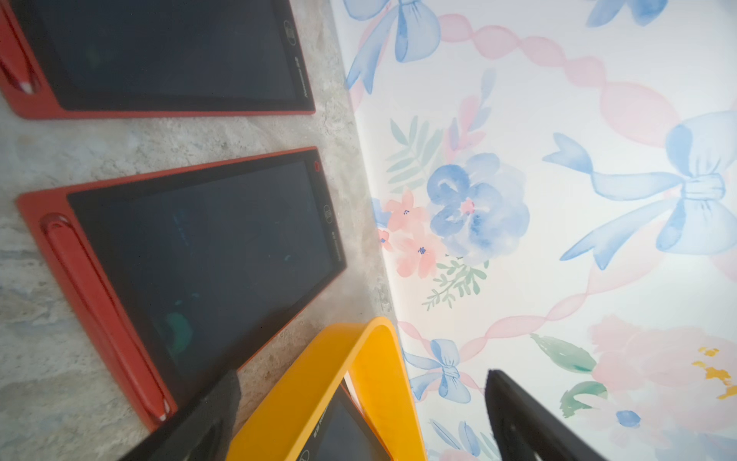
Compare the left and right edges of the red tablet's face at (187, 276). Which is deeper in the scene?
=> right
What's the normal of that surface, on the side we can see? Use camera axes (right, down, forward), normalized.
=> x=0.87, y=-0.07, z=-0.48
